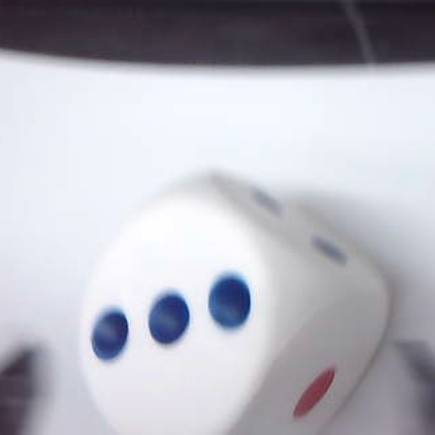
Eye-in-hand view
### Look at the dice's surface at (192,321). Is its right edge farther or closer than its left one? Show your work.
Normal (right, down, forward): x=-0.58, y=-0.17, z=-0.80
Result: Closer

